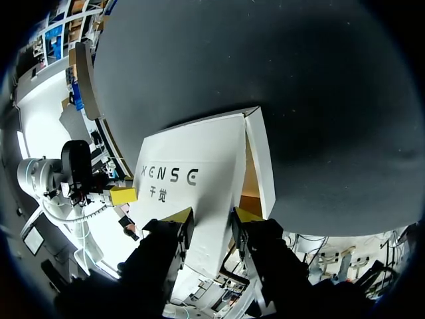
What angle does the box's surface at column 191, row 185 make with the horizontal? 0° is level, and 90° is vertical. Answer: 42 degrees
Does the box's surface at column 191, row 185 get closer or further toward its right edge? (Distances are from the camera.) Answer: closer
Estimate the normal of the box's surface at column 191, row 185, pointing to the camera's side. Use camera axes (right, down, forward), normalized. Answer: [-0.63, -0.21, -0.75]
